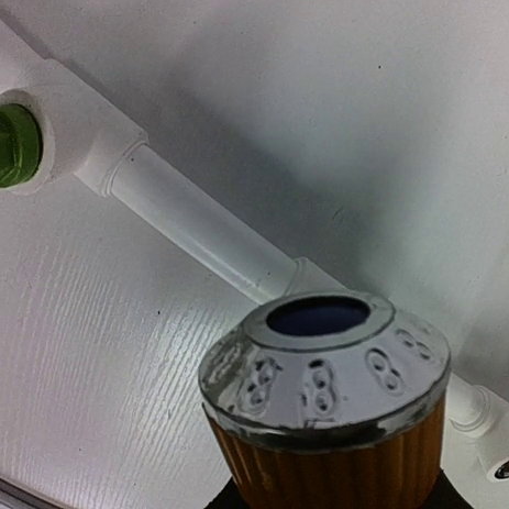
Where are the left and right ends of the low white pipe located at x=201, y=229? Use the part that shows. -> x=120, y=163 and x=285, y=292
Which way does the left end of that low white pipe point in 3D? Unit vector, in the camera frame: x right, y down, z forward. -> (-0.78, -0.59, -0.19)
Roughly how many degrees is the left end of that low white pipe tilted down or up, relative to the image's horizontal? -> 38 deg up
